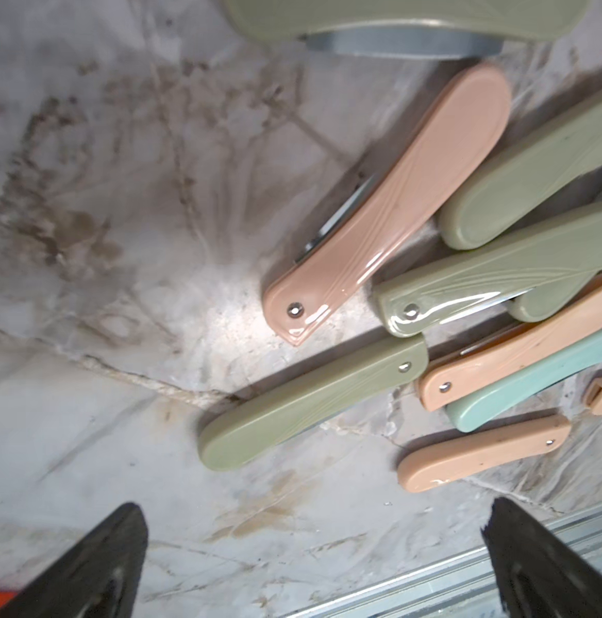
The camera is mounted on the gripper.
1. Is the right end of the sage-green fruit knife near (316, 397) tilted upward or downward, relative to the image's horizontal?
Up
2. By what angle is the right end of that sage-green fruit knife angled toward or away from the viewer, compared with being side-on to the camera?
Toward by 3°
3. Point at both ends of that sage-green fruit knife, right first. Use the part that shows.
(426, 344) and (199, 454)
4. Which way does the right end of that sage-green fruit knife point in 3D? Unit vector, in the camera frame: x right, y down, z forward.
[0.92, -0.40, 0.01]
